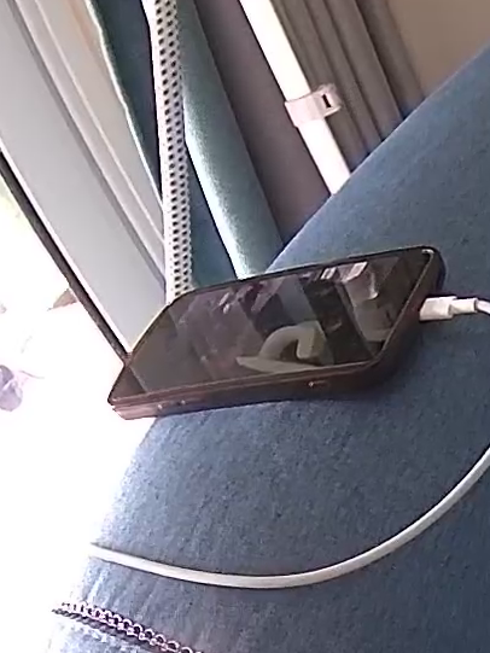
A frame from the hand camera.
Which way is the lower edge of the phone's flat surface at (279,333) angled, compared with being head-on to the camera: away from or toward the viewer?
Toward the viewer
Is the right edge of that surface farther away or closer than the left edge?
Closer
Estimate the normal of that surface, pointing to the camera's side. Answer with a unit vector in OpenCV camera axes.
(-0.49, -0.73, -0.48)
